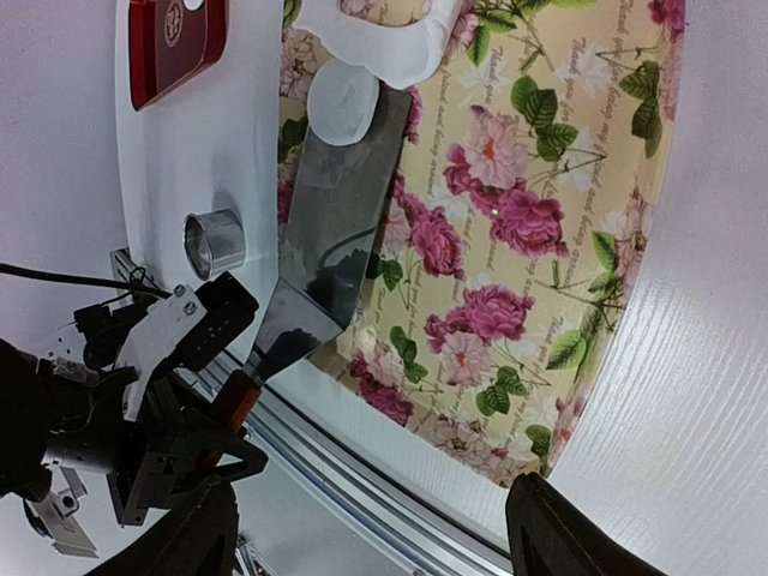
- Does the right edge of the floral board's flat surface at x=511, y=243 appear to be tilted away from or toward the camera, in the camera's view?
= Toward
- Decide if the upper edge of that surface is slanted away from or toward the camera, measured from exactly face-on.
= Toward
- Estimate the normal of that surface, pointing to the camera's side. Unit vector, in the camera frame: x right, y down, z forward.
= [-0.65, 0.29, -0.70]
